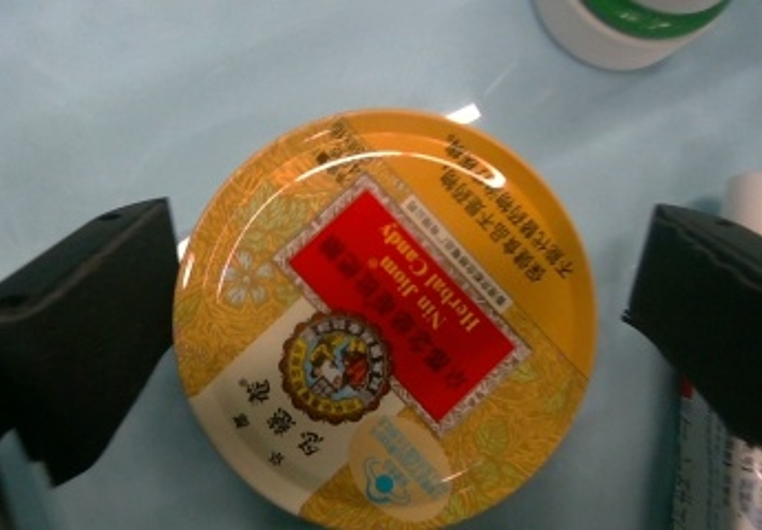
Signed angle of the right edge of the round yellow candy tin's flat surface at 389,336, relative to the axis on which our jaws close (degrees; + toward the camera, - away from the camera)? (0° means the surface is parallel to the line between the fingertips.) -3
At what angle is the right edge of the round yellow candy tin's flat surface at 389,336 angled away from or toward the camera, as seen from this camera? 5 degrees away
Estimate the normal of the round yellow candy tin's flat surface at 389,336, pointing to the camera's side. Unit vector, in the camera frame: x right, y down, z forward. x=0.07, y=-0.04, z=-1.00
